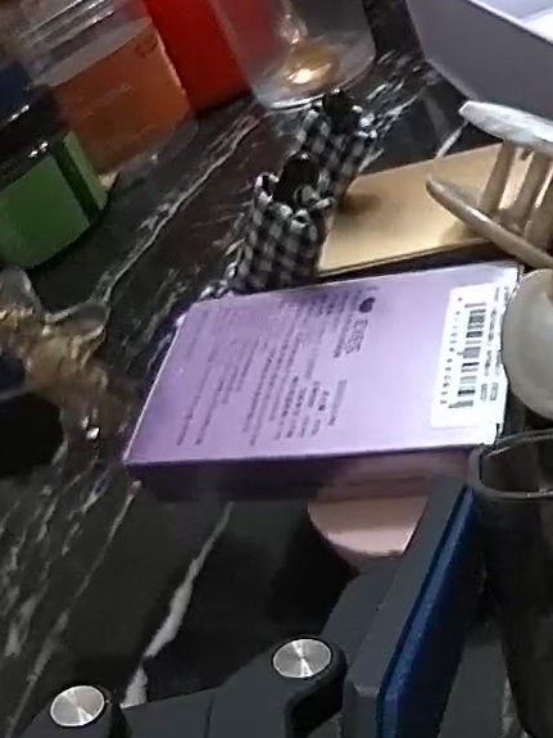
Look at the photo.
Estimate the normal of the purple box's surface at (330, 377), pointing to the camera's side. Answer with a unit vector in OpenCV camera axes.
[-0.45, -0.63, -0.63]
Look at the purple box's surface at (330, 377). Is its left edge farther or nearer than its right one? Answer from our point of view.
Farther.
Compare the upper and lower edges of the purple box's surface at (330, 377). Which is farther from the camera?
The upper edge.
